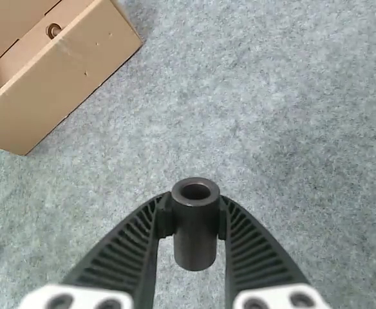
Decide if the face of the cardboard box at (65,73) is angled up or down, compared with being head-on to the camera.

Down.

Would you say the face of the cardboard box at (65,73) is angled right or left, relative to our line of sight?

Right.

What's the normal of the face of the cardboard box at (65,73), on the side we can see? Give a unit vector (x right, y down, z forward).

x=0.56, y=0.65, z=-0.51

